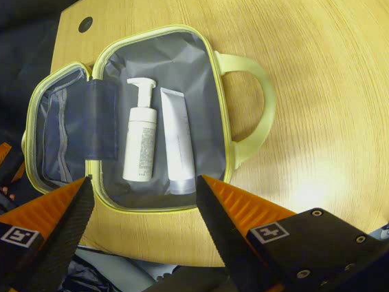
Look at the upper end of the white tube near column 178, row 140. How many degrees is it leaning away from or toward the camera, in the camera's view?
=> 4° away from the camera
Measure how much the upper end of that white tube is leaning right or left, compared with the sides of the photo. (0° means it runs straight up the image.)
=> 6° left
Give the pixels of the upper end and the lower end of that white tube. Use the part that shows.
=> column 171, row 86 and column 182, row 194
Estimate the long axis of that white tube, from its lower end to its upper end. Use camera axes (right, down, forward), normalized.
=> x=-0.11, y=-0.99, z=0.03
